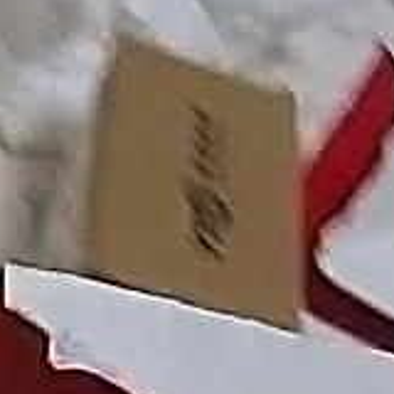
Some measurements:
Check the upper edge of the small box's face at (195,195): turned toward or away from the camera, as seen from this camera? Away from the camera
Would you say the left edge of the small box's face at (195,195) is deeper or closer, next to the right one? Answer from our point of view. Closer
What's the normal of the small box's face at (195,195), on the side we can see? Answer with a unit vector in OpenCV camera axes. [0.41, -0.68, -0.61]
